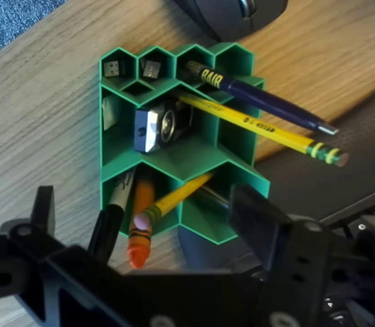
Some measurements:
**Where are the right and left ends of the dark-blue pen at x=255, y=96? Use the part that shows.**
x=336, y=132 and x=185, y=65

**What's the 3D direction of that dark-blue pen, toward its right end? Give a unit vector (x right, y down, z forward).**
[0.59, 0.51, -0.63]

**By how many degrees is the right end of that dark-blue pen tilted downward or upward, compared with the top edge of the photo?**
Downward by 24°.

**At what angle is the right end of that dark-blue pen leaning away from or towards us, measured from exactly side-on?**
Towards us by 38°.

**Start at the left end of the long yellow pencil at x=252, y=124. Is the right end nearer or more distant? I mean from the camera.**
Nearer.

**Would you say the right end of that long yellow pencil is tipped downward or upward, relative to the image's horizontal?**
Downward.

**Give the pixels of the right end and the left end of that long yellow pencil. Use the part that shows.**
x=346, y=162 and x=174, y=92

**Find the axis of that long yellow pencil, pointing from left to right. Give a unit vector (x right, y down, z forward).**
[0.61, 0.42, -0.68]

